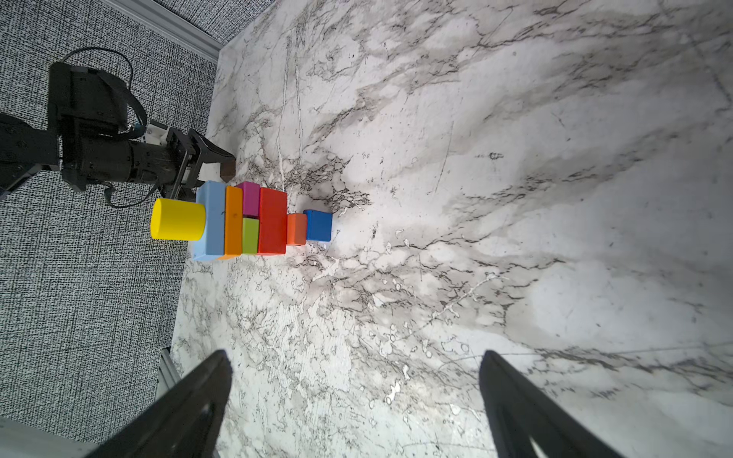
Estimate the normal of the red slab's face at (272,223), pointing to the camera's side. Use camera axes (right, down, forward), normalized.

x=0.76, y=-0.12, z=-0.64

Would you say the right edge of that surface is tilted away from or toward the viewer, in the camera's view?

away

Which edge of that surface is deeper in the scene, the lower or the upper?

upper

